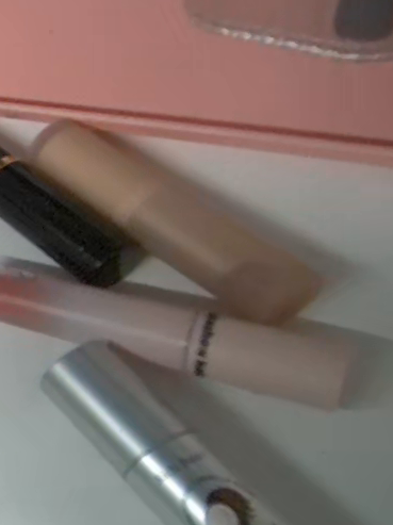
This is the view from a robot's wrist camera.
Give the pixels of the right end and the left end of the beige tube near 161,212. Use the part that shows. 298,313 and 46,128
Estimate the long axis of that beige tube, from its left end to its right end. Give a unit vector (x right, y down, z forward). (0.69, 0.66, -0.30)
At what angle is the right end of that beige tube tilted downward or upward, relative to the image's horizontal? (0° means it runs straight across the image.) down by 36°
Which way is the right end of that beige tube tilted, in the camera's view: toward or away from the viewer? toward
